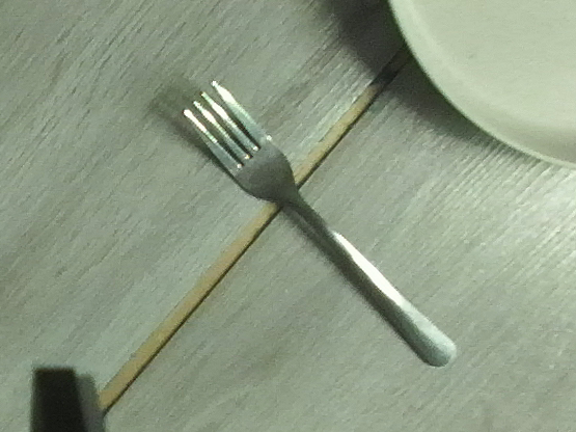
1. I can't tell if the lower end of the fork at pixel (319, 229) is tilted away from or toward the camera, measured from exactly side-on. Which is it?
Away from the camera.
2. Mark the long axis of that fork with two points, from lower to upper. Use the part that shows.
(449, 362) and (193, 101)
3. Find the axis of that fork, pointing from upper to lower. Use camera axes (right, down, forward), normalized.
[0.66, 0.69, 0.28]
